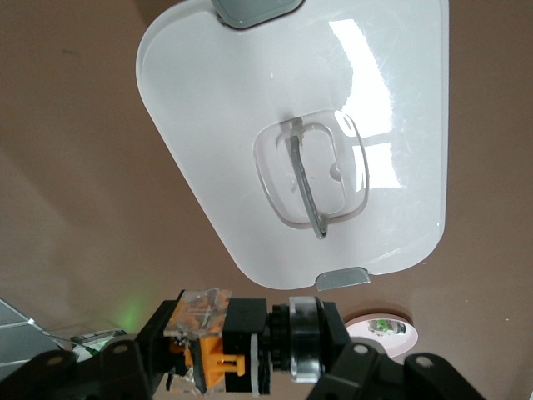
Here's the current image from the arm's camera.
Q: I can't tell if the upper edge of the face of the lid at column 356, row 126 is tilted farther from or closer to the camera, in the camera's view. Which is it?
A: closer to the camera
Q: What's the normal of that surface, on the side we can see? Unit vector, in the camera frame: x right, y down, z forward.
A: [-0.04, 0.63, -0.77]
